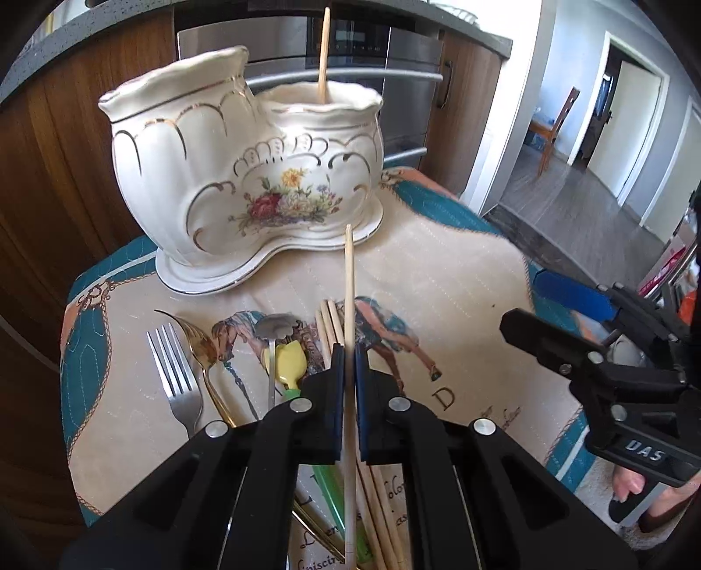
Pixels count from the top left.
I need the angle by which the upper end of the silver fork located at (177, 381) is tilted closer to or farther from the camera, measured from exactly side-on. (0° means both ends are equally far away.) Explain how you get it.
Ends: upper (160, 325); lower (200, 434)
Axis, lower to upper (right, down, forward): (-0.57, -0.71, 0.41)
Result: 25° farther
